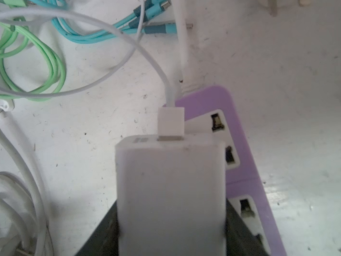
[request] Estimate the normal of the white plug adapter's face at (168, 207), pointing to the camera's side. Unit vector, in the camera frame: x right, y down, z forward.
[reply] x=-0.02, y=0.13, z=-0.99
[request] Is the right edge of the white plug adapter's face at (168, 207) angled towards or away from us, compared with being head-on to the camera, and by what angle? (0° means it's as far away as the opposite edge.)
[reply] towards by 2 degrees
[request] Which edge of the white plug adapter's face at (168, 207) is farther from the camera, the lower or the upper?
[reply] lower
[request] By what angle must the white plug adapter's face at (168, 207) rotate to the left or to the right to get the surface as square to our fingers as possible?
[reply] turn it right by 1 degree
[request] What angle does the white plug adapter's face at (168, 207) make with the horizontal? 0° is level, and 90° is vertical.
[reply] 14 degrees
